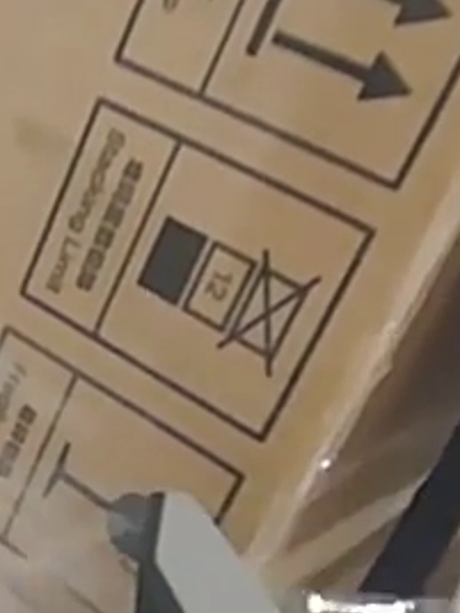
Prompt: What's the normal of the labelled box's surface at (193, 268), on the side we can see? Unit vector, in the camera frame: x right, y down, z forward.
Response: (-0.40, -0.02, -0.92)

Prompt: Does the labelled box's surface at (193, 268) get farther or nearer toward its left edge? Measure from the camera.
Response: farther

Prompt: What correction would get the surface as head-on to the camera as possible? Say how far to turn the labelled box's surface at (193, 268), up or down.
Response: turn it down by 3 degrees

